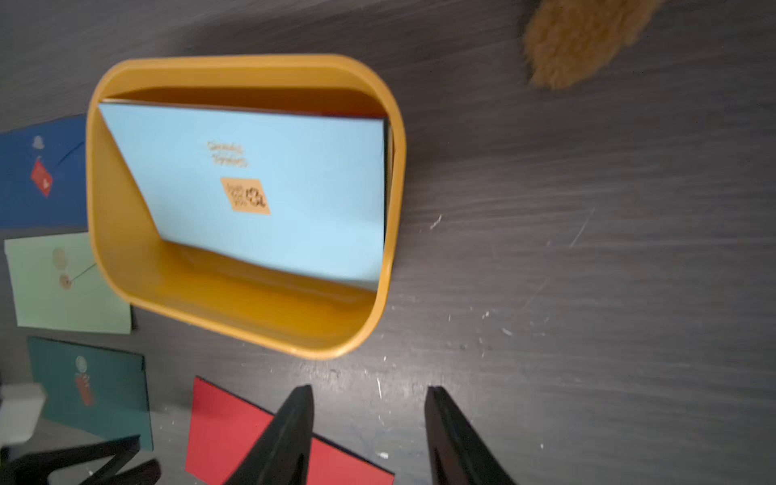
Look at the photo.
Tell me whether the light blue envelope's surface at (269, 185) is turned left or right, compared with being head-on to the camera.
left

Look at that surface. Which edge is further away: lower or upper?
the lower edge

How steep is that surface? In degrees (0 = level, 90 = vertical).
25 degrees

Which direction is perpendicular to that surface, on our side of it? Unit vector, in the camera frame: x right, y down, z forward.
x=-0.26, y=0.50, z=-0.83

